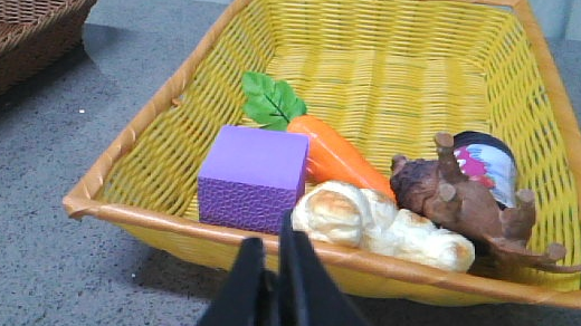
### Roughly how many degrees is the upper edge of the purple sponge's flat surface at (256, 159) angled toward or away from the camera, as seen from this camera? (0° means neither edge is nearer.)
53° away from the camera.

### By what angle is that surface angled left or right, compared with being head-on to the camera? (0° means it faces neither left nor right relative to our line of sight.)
3° right.

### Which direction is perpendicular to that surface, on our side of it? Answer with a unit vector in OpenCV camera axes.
(0.07, -0.80, -0.60)

